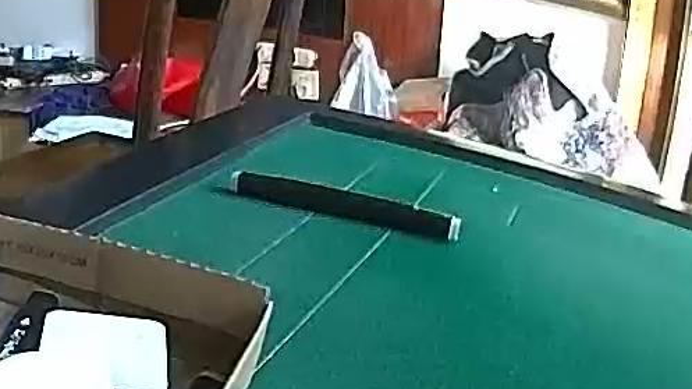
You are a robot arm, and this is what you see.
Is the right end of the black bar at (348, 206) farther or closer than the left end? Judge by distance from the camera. Closer
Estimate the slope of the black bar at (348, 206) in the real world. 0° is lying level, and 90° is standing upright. 1°
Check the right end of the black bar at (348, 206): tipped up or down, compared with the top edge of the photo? Down
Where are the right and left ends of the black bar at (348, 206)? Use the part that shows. (461, 233) and (233, 182)
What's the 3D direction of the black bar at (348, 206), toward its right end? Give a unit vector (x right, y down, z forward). [0.97, 0.19, -0.16]
